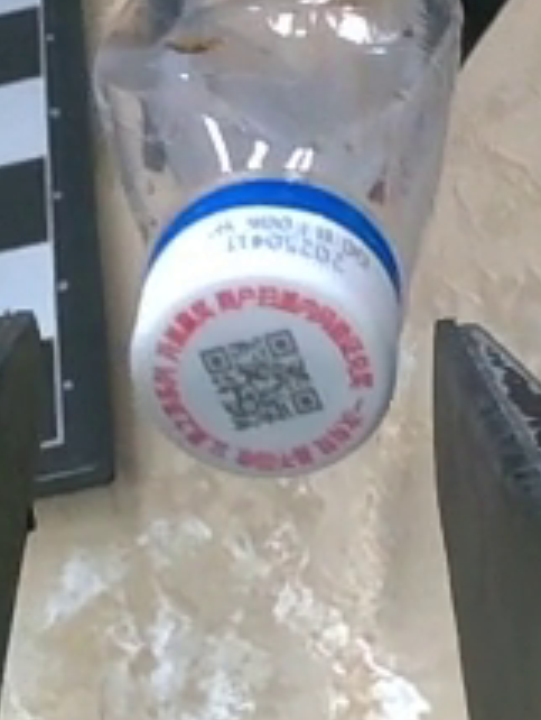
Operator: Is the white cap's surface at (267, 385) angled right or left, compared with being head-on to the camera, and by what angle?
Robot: 8° left
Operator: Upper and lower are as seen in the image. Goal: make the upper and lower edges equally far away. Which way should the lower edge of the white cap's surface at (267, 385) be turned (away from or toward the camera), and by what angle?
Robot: turn it 35° toward the camera
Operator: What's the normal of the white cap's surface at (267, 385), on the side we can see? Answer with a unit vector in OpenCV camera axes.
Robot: x=-0.11, y=0.56, z=-0.82
